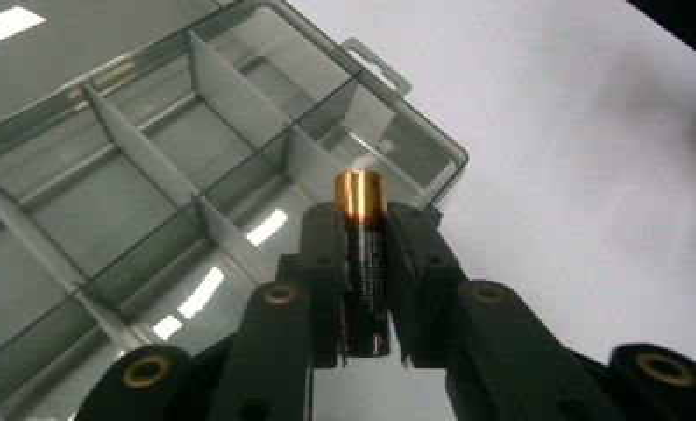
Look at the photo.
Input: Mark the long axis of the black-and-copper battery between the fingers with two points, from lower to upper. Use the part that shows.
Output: (369, 357) and (361, 170)
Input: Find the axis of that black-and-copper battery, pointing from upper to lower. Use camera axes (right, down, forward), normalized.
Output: [0.03, 0.96, -0.27]
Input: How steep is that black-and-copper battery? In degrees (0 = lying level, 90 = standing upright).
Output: 7°
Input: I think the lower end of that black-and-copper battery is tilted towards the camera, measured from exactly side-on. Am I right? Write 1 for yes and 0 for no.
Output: 1
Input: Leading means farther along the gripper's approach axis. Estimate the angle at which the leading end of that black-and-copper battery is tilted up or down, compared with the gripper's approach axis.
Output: 57° up
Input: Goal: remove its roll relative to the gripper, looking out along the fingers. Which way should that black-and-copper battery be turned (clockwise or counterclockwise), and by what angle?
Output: Turn it 1° clockwise
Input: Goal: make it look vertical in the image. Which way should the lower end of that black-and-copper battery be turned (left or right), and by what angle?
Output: Turn it 2° left
